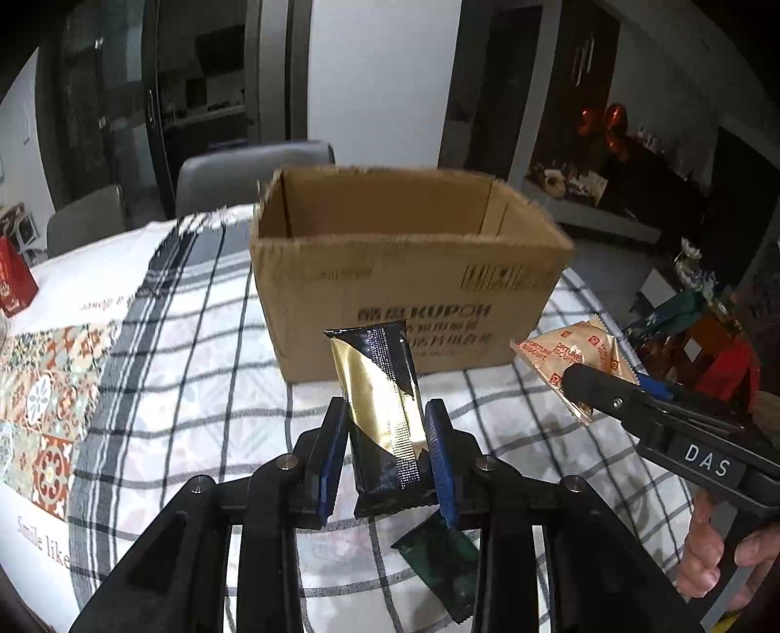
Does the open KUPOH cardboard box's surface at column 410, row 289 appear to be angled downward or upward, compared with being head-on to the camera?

Down.

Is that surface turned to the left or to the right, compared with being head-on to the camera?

Right.

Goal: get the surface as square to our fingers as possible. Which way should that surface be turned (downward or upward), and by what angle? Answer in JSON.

{"turn": "up", "degrees": 34}

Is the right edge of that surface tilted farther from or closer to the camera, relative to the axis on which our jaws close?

Farther.

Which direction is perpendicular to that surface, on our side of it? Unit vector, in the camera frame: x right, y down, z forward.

(0.16, 0.72, -0.68)

